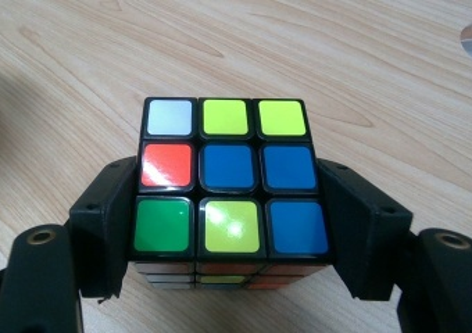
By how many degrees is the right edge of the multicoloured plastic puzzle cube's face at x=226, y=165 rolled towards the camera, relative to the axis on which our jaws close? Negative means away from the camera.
1
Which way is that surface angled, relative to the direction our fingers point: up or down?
up
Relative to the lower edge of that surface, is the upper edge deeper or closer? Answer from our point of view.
deeper
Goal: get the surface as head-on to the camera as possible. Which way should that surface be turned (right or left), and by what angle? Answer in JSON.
{"turn": "left", "degrees": 5}
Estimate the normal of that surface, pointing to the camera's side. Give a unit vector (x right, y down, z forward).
x=0.11, y=-0.42, z=-0.90
